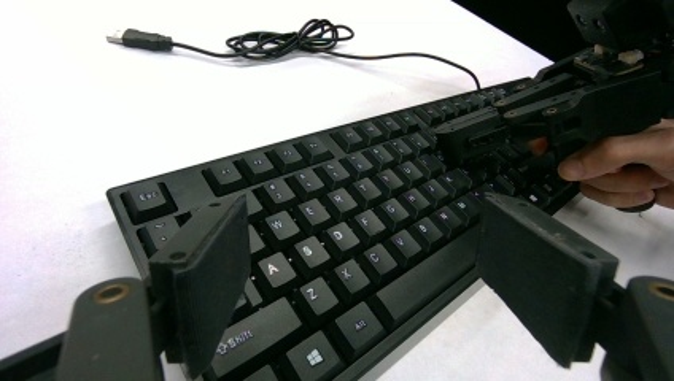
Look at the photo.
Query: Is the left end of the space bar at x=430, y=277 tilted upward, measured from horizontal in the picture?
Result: No.
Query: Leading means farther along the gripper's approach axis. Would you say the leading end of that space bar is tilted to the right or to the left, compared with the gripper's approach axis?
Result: To the right.
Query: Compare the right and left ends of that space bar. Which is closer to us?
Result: The left end.
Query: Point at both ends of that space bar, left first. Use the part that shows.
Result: x=378, y=317 and x=484, y=236
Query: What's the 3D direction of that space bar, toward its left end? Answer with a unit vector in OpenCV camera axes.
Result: [-0.76, 0.32, -0.57]
